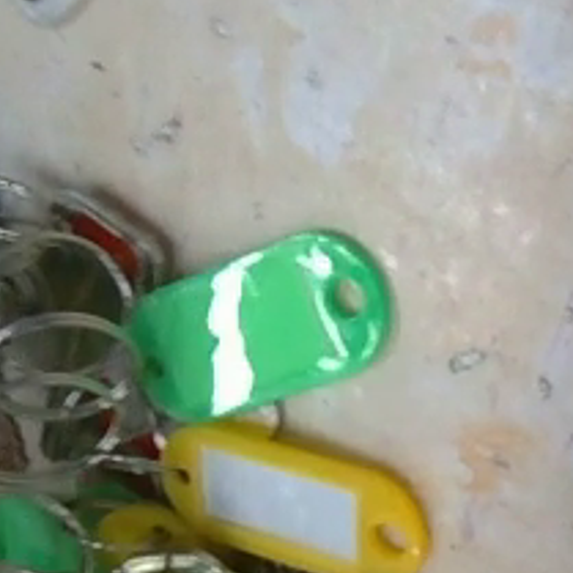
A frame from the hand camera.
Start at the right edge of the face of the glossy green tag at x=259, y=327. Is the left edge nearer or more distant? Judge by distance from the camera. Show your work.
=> Normal (right, down, forward): (-0.58, 0.16, -0.80)
Result: more distant
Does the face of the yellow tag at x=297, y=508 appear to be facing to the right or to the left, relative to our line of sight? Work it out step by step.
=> Normal (right, down, forward): (-0.58, 0.28, -0.77)
Result: left
